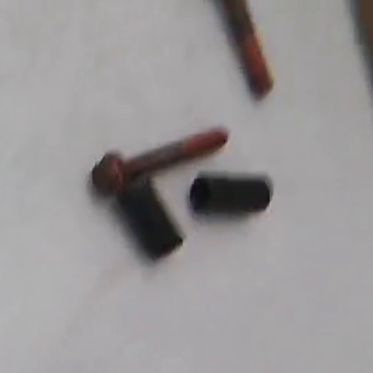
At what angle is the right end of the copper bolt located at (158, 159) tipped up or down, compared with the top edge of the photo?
up by 19 deg
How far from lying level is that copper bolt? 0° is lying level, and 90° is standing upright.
1 deg
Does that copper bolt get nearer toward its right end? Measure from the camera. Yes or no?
no
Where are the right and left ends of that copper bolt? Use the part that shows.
(228, 134) and (92, 182)
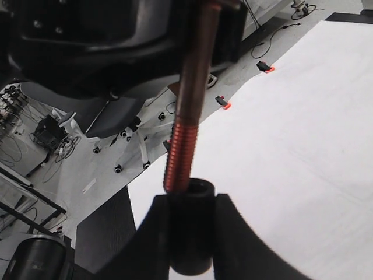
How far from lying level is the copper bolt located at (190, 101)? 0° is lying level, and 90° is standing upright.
40 deg
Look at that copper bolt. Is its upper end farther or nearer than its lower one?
nearer
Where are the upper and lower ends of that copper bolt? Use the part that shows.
(210, 1) and (172, 193)
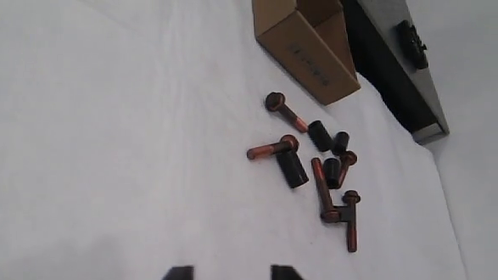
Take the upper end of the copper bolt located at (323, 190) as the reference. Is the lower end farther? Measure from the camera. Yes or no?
no
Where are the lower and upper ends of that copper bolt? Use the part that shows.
(332, 223) and (314, 158)
